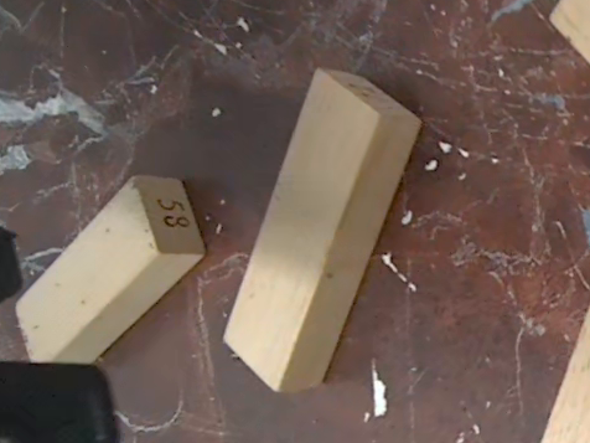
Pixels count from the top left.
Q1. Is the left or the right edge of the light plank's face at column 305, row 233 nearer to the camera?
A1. Right.

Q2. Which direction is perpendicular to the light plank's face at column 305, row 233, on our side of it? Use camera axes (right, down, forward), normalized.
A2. (-0.78, -0.01, -0.63)

